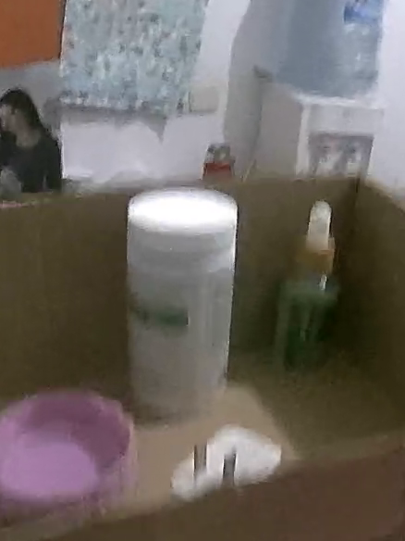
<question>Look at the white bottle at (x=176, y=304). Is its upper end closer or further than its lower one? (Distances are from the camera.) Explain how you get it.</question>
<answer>Ends: upper (x=175, y=188); lower (x=177, y=421)
Axis, lower to upper (right, down, forward): (0.01, -0.92, -0.38)
Result: closer</answer>
